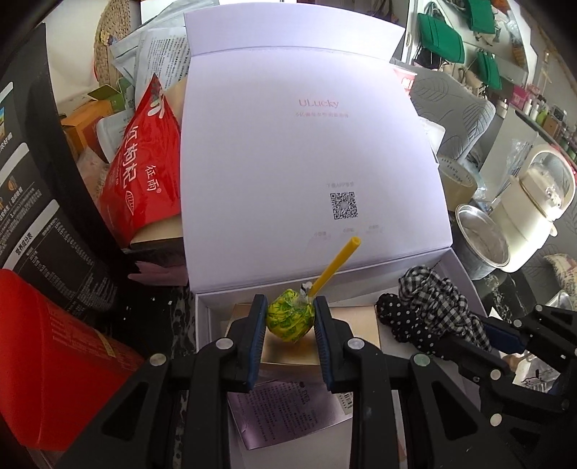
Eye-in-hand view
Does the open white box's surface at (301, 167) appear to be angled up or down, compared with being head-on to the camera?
Up
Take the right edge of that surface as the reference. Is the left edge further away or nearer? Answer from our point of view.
Nearer
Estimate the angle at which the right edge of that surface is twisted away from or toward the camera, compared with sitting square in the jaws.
7 degrees away from the camera
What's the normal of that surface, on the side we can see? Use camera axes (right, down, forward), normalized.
x=0.14, y=-0.10, z=-0.99
